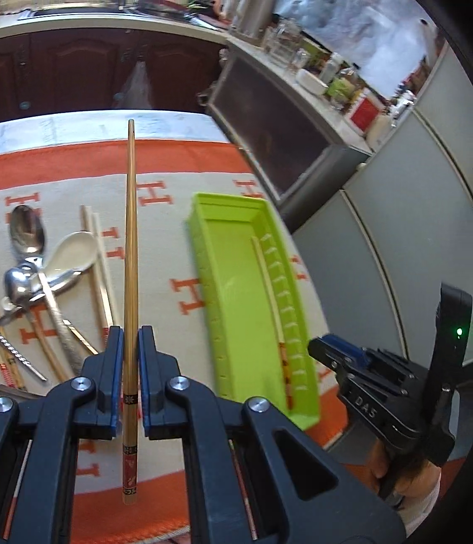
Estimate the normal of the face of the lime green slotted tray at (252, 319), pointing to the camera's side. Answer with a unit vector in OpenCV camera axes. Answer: (0.49, -0.40, -0.77)
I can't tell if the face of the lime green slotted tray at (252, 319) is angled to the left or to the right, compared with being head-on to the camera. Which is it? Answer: right
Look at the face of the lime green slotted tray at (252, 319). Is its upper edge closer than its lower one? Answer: no
